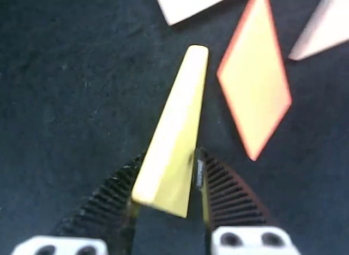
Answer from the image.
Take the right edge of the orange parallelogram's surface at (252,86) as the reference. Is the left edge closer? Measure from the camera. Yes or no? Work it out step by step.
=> Normal (right, down, forward): [0.18, 0.38, -0.91]
Result: Yes.
